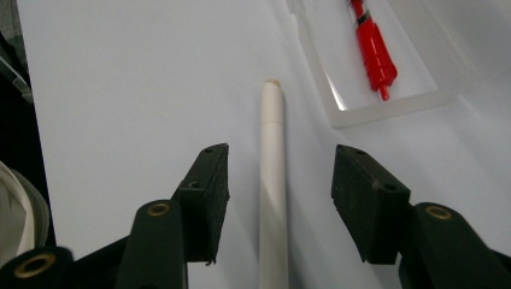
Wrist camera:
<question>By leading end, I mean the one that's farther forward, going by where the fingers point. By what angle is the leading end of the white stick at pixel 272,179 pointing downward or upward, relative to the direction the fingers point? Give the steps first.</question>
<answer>Ends: upper 272,80; lower 272,288
Axis, lower to upper (right, down, forward): x=0.03, y=-0.92, z=0.39
Fingers: x=-0.01, y=-0.29, z=0.96
Result: 50° up</answer>
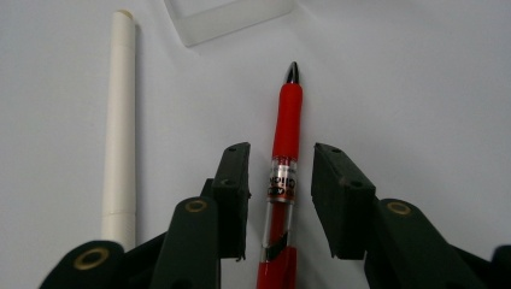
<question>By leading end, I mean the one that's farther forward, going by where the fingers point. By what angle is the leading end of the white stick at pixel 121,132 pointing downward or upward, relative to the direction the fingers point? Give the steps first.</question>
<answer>Ends: upper 125,11; lower 118,251
Axis, lower to upper (right, down, forward): x=-0.16, y=-0.92, z=0.36
Fingers: x=-0.01, y=-0.29, z=0.96
Result: 51° up</answer>
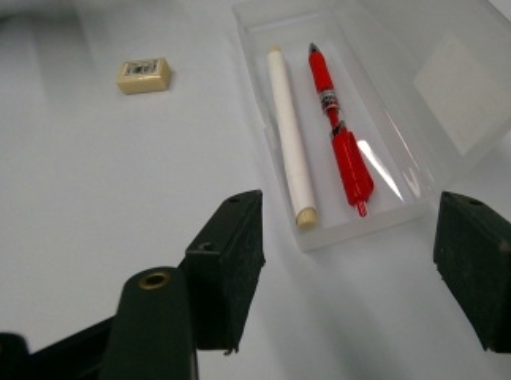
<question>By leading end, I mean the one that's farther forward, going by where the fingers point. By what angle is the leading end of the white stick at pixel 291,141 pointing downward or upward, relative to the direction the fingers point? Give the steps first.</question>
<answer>Ends: upper 273,48; lower 307,229
Axis, lower to upper (right, down, forward): x=-0.09, y=-0.83, z=0.55
Fingers: x=0.16, y=-0.29, z=0.94
Result: 40° up</answer>
